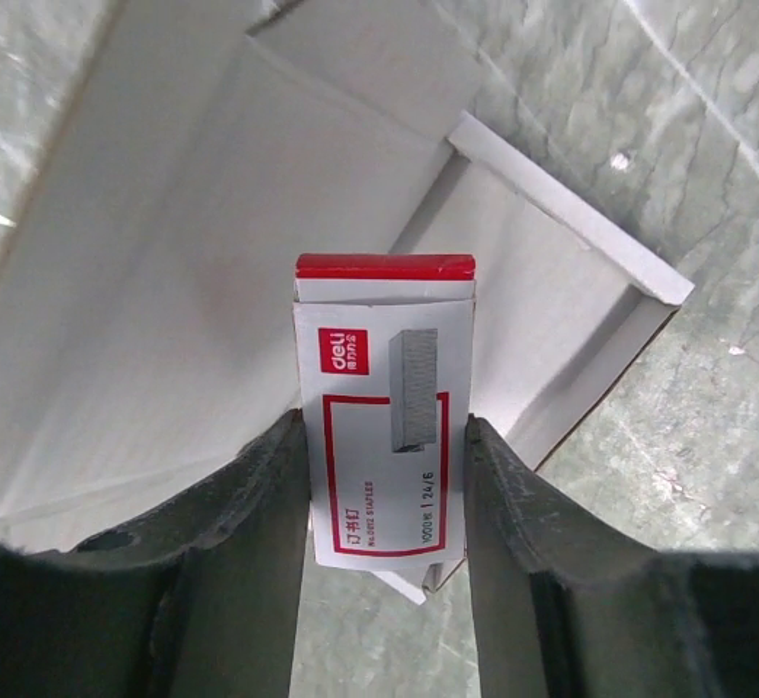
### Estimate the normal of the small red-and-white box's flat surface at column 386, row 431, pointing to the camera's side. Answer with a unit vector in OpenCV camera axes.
(0.00, 0.38, -0.93)

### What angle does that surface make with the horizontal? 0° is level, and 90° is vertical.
15 degrees

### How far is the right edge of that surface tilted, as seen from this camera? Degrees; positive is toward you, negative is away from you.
-1

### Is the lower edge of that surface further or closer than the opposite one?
Further

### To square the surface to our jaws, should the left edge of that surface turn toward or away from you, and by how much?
Turn it 3 degrees away from me

